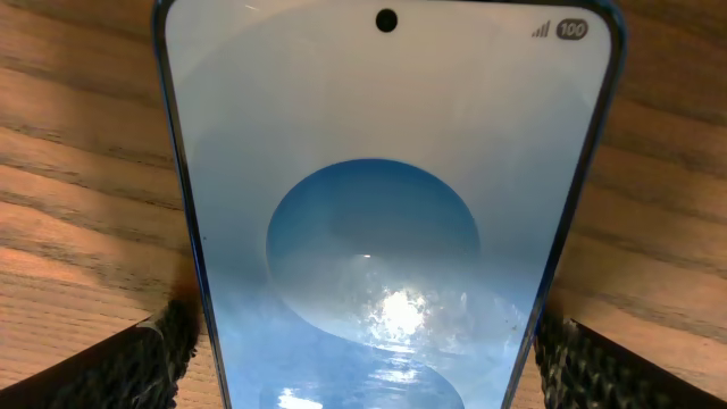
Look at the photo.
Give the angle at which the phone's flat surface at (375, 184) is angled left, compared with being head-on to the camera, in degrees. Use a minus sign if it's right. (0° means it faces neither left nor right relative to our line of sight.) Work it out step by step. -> Normal (right, down, forward): (-0.04, 0.45, -0.89)
Result: 1
